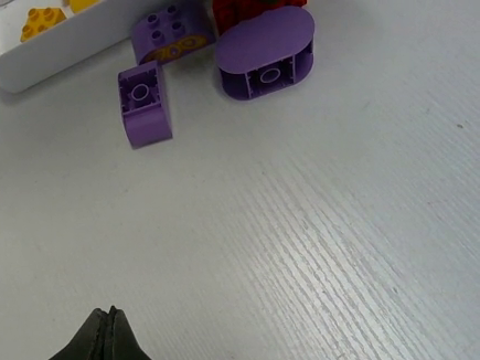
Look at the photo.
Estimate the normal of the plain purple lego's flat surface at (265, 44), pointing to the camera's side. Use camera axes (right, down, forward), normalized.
(-0.14, -0.40, -0.90)
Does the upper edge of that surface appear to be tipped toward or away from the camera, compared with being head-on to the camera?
Away.
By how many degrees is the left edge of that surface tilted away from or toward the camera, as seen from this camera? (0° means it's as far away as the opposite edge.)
Away by 9°.
